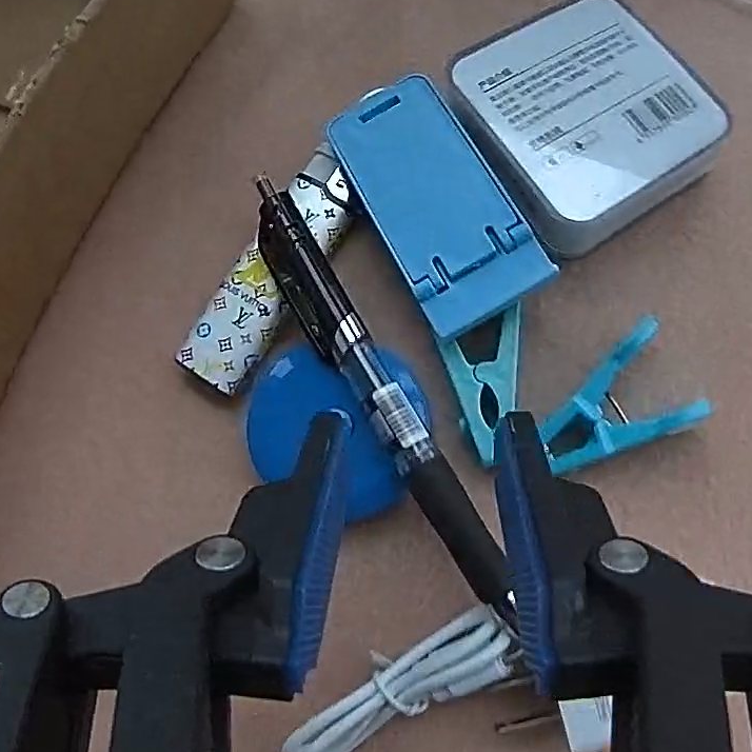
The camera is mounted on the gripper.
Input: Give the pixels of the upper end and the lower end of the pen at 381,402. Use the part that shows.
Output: 251,181 and 520,617
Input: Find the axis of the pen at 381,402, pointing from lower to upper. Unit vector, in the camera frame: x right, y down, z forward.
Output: x=-0.50, y=-0.83, z=0.25
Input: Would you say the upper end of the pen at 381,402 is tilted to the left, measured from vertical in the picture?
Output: Yes.
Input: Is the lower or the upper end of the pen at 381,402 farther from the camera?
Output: The upper end.
